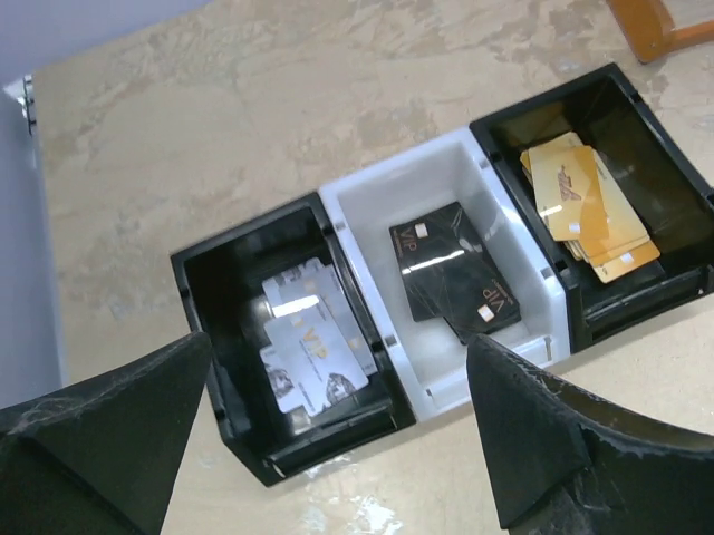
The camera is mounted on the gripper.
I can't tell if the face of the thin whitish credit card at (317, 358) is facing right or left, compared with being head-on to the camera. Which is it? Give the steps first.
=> Normal (right, down, forward): [-0.10, -0.31, -0.95]
Result: left
